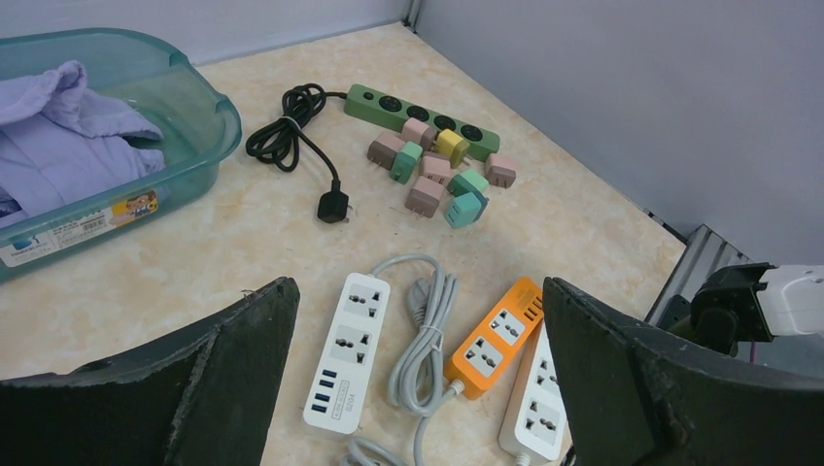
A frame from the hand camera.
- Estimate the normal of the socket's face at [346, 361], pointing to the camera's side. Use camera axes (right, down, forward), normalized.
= (0.25, -0.60, -0.76)
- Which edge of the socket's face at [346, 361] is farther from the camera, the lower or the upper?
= upper
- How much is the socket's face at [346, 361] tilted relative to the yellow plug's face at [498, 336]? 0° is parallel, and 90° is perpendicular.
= 1 degree
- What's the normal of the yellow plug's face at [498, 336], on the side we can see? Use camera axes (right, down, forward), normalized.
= (0.26, -0.60, -0.76)
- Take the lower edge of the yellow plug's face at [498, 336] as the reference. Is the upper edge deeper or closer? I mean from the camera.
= deeper
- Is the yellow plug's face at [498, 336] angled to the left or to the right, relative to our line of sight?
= right
